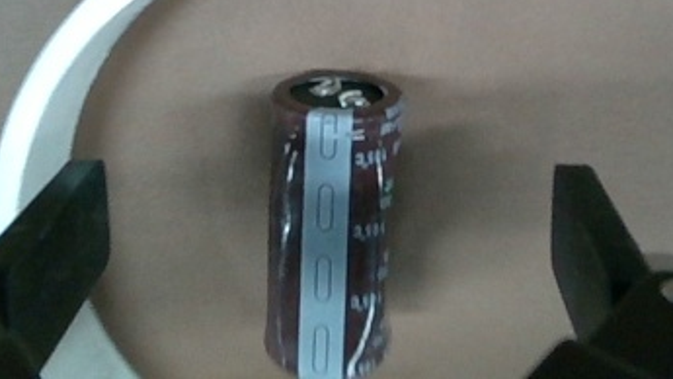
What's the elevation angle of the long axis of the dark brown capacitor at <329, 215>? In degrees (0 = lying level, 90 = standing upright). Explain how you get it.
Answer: Ends: lower <320, 378>; upper <337, 72>
Axis, upper to lower (right, down, forward): [-0.05, 0.90, 0.43]
Up: [-0.13, 0.44, -0.89]
Result: 1 deg.
